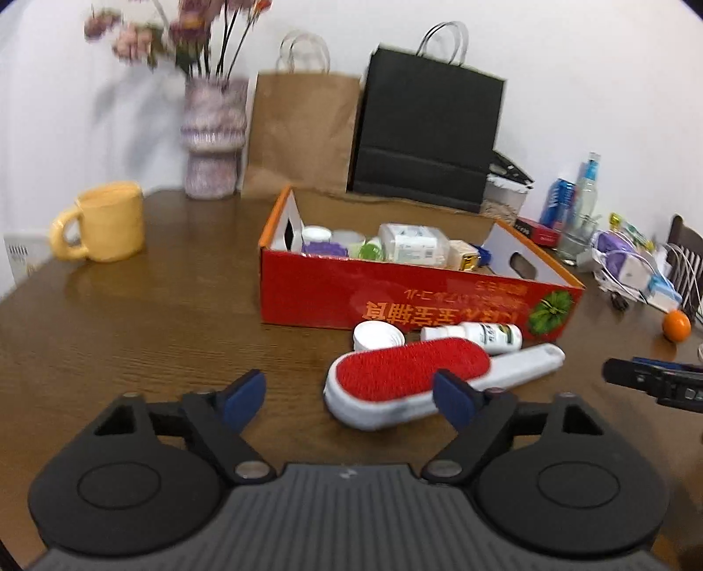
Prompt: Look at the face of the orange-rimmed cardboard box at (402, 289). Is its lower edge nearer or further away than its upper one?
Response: further away

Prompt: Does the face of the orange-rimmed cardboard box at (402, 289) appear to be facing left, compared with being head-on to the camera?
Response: no

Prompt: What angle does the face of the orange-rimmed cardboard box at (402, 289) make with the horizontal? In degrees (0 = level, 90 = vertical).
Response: 88°

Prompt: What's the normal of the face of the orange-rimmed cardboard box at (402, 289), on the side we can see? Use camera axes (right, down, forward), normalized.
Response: [0.08, 0.53, -0.84]

